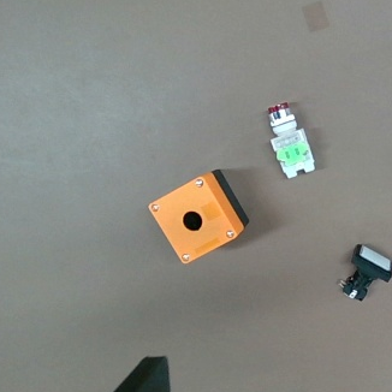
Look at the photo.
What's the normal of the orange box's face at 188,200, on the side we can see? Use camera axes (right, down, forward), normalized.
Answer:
x=-0.31, y=0.19, z=-0.93
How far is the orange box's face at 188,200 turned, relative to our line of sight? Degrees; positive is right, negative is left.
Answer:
-19
